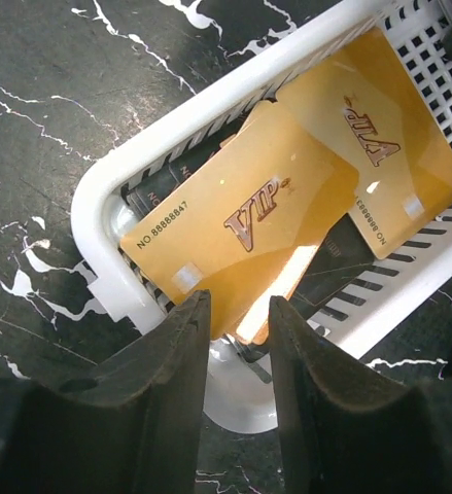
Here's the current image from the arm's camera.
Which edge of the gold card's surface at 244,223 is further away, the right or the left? the right edge
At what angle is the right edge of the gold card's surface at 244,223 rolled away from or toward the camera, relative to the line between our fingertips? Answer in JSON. {"direction": "away", "degrees": 16}
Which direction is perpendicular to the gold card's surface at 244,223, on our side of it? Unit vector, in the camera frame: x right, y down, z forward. x=0.24, y=0.01, z=-0.97
